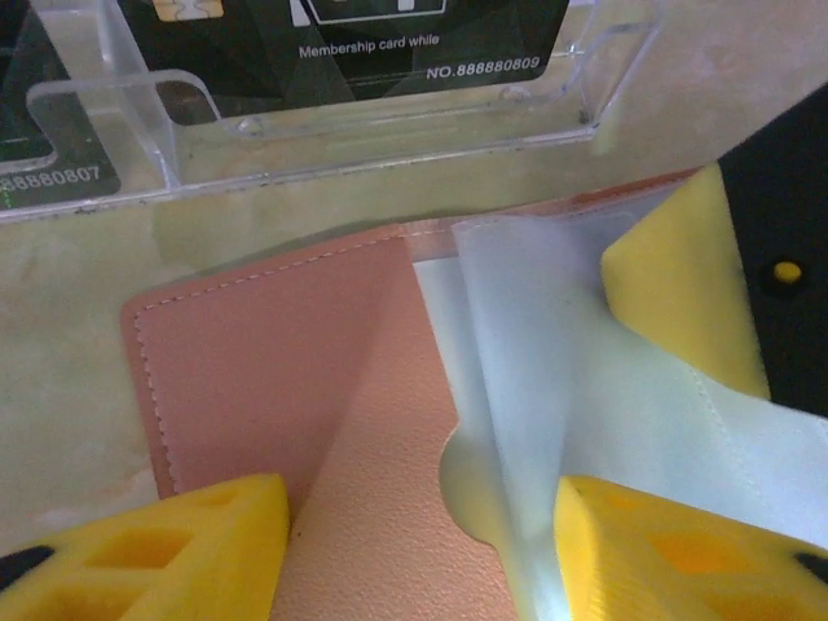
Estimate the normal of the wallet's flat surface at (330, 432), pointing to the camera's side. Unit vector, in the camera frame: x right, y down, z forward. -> [0.10, -0.23, -0.97]
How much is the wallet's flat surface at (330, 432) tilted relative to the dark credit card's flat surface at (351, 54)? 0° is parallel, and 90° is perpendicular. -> 79°
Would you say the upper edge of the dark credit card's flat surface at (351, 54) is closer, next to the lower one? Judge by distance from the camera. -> yes
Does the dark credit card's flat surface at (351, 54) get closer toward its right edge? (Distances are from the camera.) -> no
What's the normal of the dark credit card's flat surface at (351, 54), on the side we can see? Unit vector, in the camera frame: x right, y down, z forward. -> [0.24, 0.89, -0.39]
